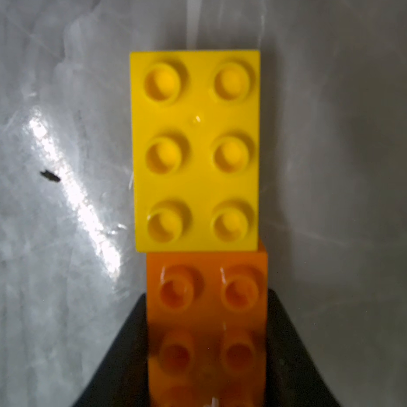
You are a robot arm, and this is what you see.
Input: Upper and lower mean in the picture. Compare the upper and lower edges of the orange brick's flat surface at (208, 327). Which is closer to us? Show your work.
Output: Normal (right, down, forward): [0.02, 0.22, -0.98]
Result: Upper
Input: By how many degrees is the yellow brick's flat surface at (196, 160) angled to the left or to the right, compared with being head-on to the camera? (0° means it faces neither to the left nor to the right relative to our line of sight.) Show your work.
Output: Normal (right, down, forward): [0.03, 0.28, -0.96]
Result: 0 degrees
